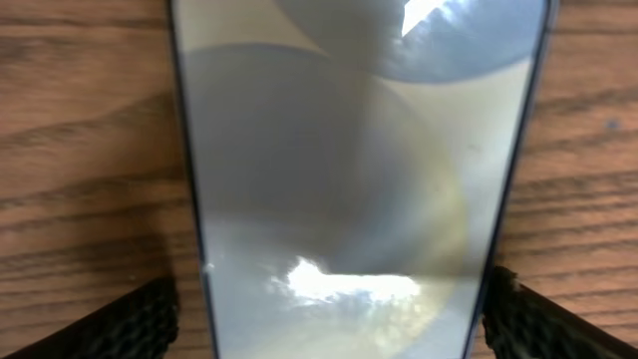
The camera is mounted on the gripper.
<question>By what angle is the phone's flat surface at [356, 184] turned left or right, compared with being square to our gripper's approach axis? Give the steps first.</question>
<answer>Normal (right, down, forward): [-0.01, 0.33, -0.94]
Fingers: [0.01, -0.44, 0.90]
Result: 0 deg</answer>
